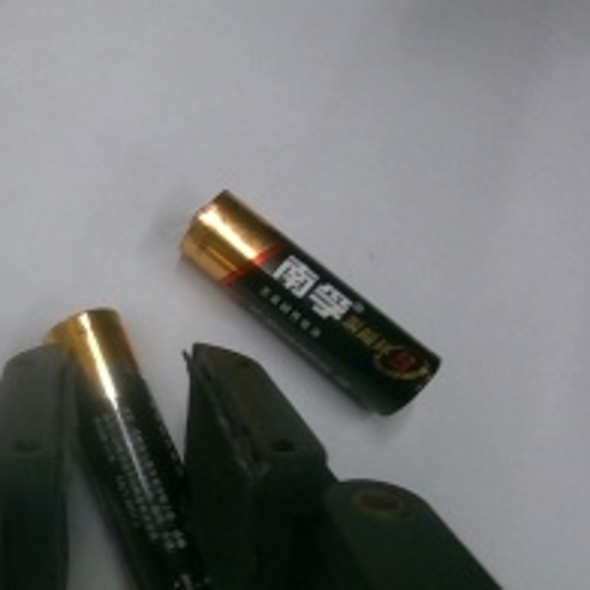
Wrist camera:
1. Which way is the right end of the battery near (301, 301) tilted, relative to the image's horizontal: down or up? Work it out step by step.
Ends: right (415, 395); left (196, 215)
Result: down
